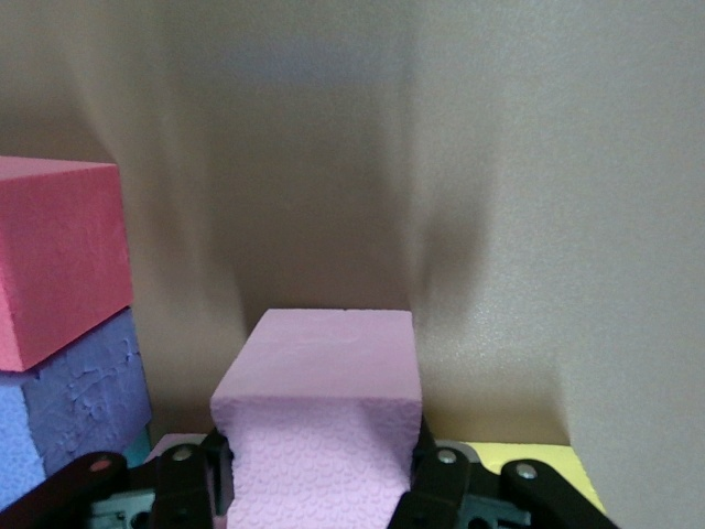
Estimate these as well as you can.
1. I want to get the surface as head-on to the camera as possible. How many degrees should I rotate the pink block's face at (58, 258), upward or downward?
turn it 6° up
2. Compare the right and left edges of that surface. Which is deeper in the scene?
right
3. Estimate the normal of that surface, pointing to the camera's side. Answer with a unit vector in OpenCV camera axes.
x=0.99, y=0.08, z=-0.11
